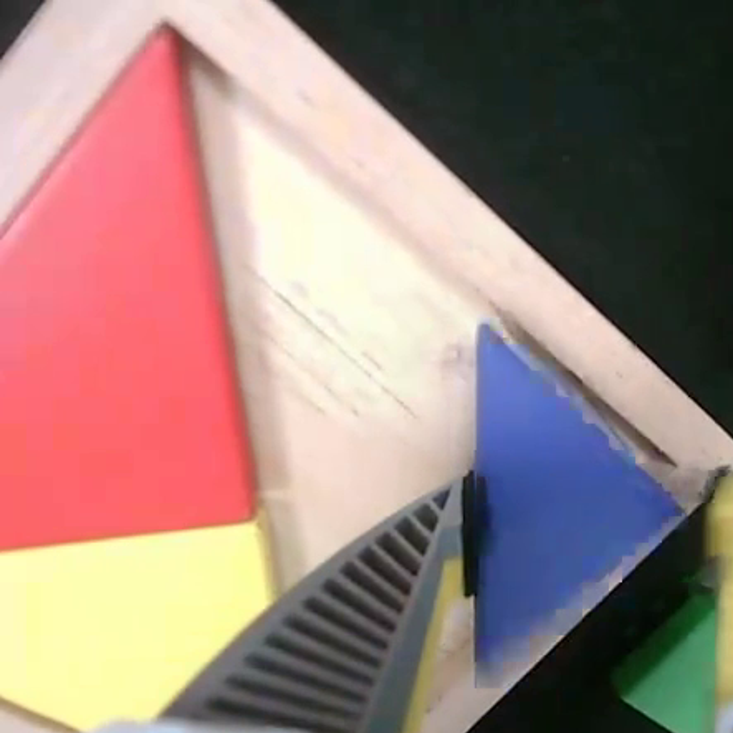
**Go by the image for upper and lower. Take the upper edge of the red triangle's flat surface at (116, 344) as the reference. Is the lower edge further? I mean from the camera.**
yes

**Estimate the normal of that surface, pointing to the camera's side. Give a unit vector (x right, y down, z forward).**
[0.05, 0.32, -0.95]

